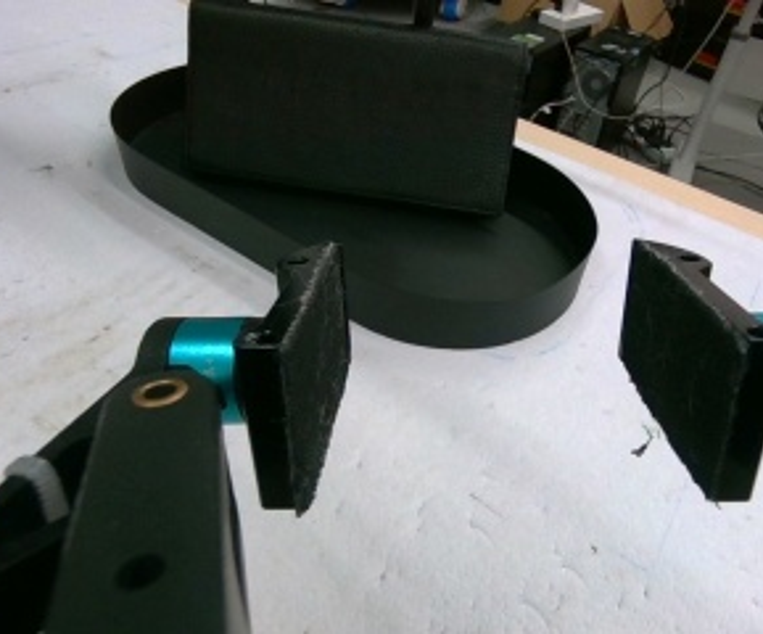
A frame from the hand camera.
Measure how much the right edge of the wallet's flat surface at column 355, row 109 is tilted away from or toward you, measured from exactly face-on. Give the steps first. Normal (right, down, forward): (-0.16, 0.26, -0.95)
Result: 11° toward
